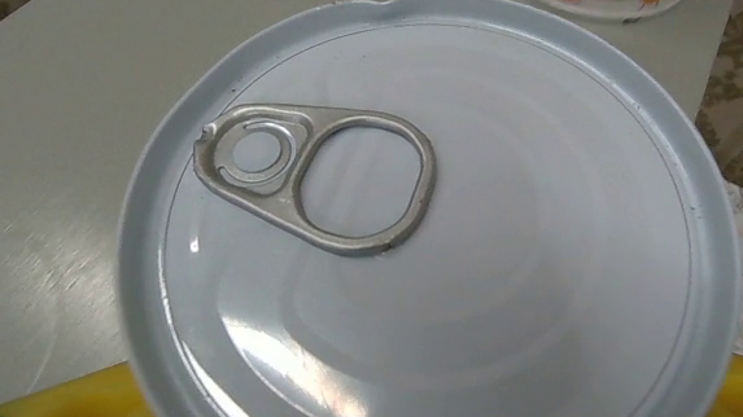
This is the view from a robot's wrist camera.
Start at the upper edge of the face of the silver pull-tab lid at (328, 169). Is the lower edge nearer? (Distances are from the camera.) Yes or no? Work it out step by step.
Normal (right, down, forward): x=-0.10, y=-0.48, z=-0.87
Result: Yes

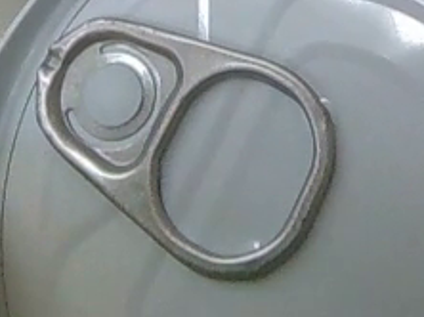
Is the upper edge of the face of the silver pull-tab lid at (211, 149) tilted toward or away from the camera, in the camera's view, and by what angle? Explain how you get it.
Normal (right, down, forward): x=-0.18, y=0.02, z=-0.98
Result: 0 degrees

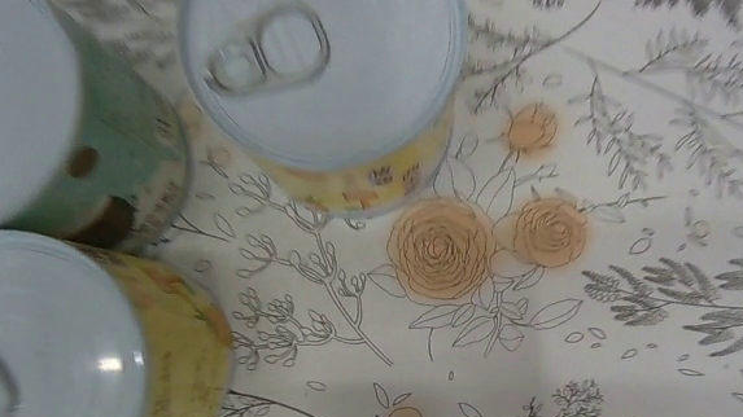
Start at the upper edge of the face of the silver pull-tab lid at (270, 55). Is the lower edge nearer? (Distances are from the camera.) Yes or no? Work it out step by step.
Normal (right, down, forward): x=-0.09, y=-0.20, z=-0.98
Result: Yes

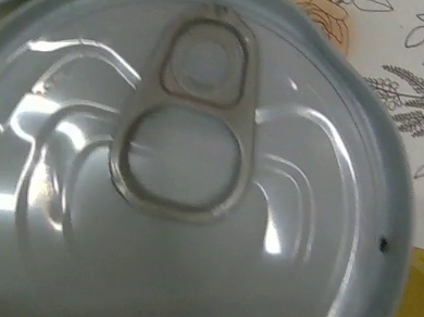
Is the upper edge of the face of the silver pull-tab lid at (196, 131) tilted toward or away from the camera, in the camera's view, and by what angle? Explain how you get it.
Normal (right, down, forward): x=0.12, y=-0.03, z=-0.99
Result: Away by 5 degrees

